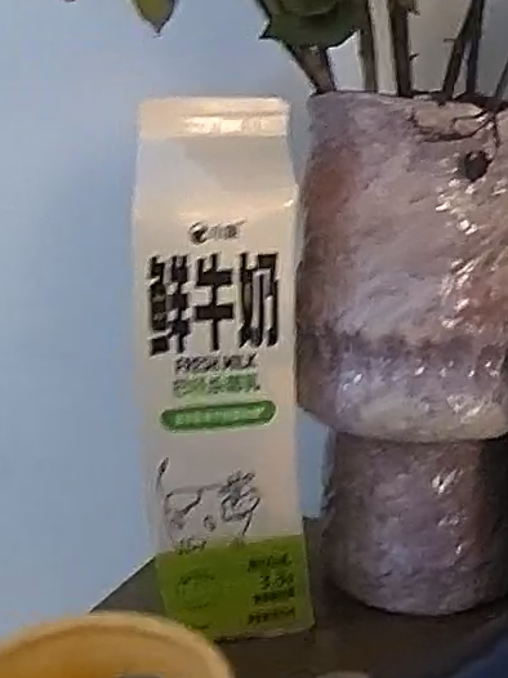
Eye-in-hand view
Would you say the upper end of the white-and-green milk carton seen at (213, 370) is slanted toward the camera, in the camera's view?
Yes.
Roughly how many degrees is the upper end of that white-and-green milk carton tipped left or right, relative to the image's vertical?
2° left.
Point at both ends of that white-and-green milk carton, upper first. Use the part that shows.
(219, 97) and (240, 641)
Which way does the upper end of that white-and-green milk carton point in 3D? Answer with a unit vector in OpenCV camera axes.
(-0.02, -0.98, -0.20)
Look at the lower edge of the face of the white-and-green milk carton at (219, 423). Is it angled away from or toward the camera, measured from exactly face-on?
Away from the camera.
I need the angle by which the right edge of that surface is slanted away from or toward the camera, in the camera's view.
6° away from the camera.
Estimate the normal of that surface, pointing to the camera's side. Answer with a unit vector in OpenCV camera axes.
(0.12, 0.23, -0.97)
